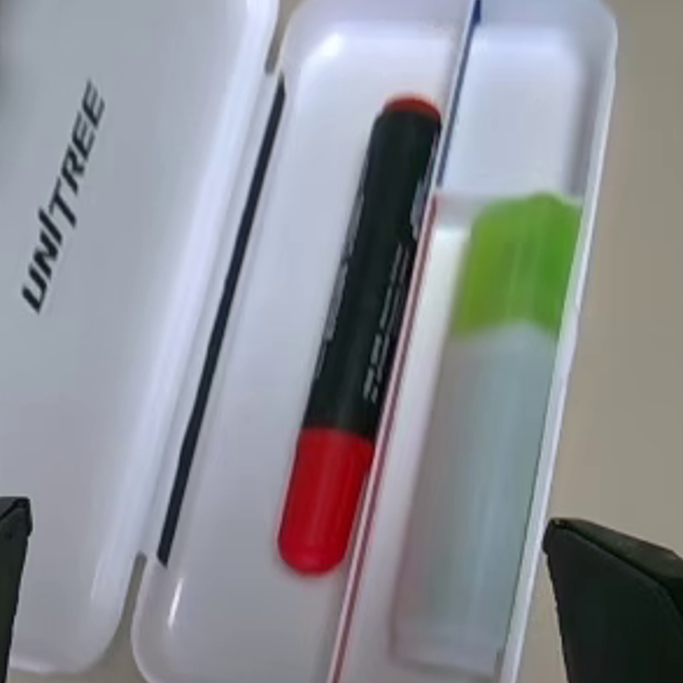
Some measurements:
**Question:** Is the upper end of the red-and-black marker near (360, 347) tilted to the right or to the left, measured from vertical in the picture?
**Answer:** right

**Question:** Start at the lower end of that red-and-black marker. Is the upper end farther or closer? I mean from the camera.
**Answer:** farther

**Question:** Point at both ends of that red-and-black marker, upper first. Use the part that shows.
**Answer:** (416, 98) and (308, 574)

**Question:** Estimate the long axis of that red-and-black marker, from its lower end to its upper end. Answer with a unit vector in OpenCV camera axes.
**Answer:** x=0.20, y=-0.89, z=0.40

